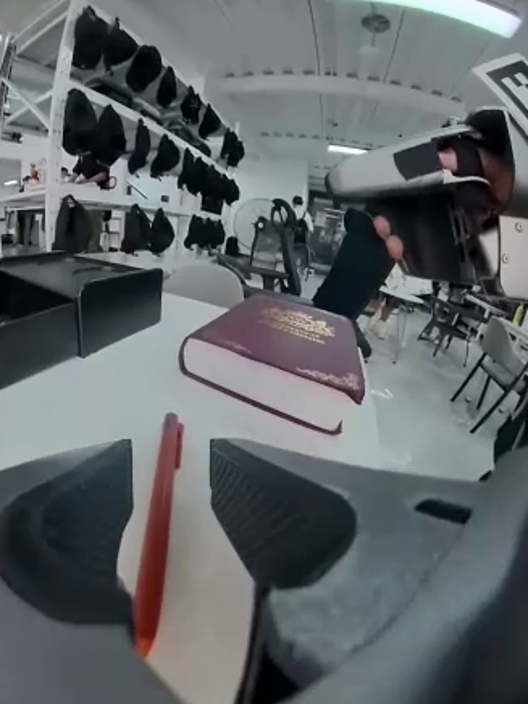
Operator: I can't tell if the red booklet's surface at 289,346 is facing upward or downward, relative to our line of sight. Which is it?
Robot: up
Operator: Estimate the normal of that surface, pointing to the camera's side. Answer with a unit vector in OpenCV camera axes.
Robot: x=0.23, y=-0.87, z=-0.43
